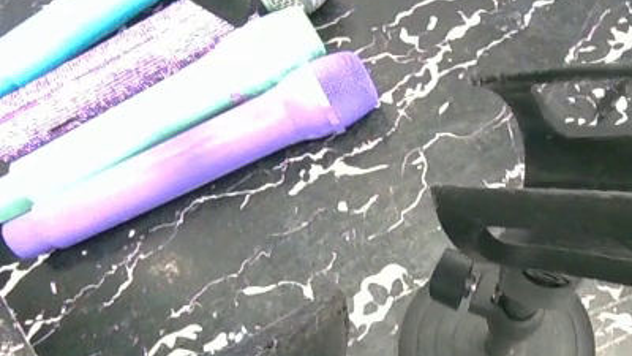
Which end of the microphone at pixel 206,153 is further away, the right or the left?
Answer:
the left end
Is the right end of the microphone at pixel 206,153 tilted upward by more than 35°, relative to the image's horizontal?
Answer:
no
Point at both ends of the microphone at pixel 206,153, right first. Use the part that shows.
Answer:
368,74 and 11,249
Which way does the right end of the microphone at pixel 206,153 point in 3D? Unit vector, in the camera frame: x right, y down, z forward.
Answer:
[0.88, -0.46, -0.15]
